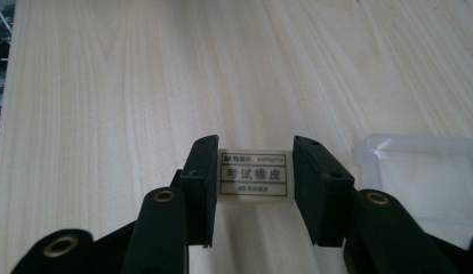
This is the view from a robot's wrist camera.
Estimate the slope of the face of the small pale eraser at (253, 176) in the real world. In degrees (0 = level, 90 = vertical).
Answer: 10°.
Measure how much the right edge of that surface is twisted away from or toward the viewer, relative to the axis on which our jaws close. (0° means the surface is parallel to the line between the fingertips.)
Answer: 3° toward.
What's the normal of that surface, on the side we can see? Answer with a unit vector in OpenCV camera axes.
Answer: (-0.03, -0.22, -0.98)
